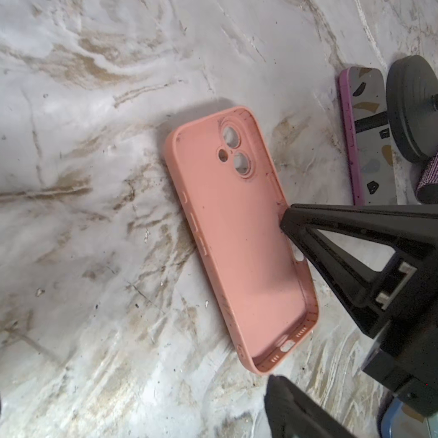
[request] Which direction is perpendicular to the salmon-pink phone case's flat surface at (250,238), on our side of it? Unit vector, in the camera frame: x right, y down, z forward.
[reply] (0.68, -0.07, -0.73)
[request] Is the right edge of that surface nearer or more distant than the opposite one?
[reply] More distant
